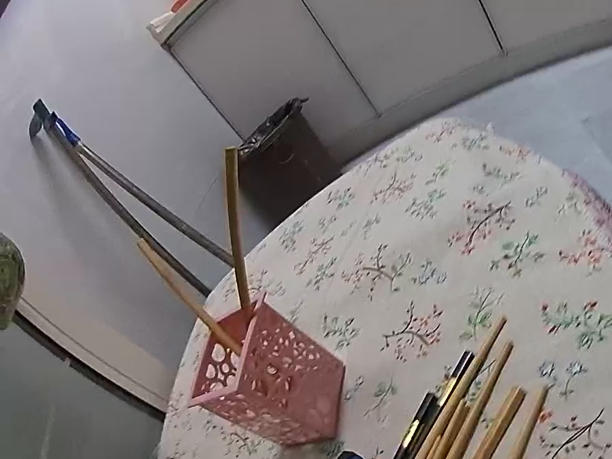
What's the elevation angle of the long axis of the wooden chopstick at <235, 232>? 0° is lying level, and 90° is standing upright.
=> 51°.
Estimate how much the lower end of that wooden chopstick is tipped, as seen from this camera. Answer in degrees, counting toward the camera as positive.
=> -17
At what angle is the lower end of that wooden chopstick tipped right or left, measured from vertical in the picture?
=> 6° right.
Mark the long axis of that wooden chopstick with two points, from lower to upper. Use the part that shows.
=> <248, 317> and <230, 146>
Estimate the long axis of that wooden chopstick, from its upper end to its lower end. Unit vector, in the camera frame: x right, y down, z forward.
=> x=0.08, y=0.95, z=0.30
